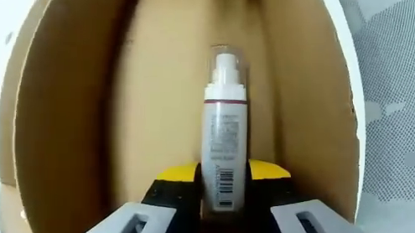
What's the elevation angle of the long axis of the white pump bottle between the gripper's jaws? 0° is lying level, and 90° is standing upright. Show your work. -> Ends: upper (225, 50); lower (223, 212)
Axis, lower to upper (right, down, forward): (0.04, -0.98, 0.21)
Up: (0.03, -0.13, -0.99)
Result: 5°
